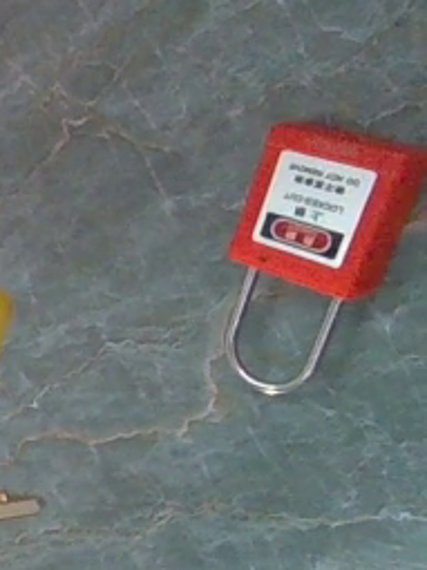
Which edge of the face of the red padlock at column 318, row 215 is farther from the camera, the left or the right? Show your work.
Normal (right, down, forward): x=-0.47, y=0.14, z=-0.87
Result: Left

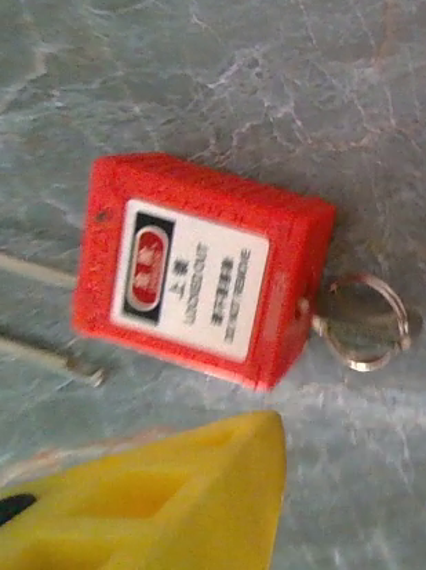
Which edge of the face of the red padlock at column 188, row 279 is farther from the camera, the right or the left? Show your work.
Normal (right, down, forward): x=-0.44, y=0.28, z=-0.85
Result: Left

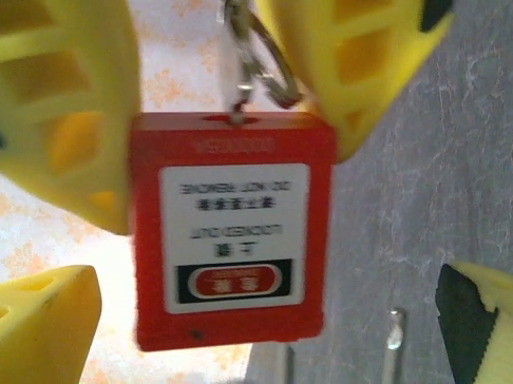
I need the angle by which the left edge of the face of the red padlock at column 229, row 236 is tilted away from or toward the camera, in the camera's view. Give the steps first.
Normal (right, down, forward): x=0.15, y=0.36, z=-0.92
Result: 6 degrees toward

